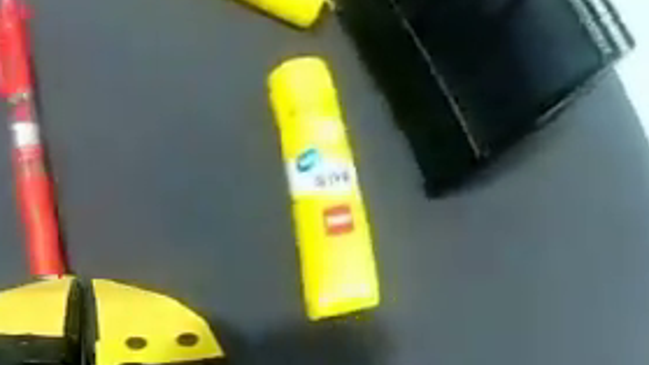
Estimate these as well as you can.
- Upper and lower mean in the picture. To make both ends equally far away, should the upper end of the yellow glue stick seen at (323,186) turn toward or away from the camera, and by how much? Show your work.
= Ends: upper (292,59); lower (344,313)
Axis, lower to upper (right, down, forward): (-0.23, -0.93, 0.29)
Result: turn it 18 degrees toward the camera
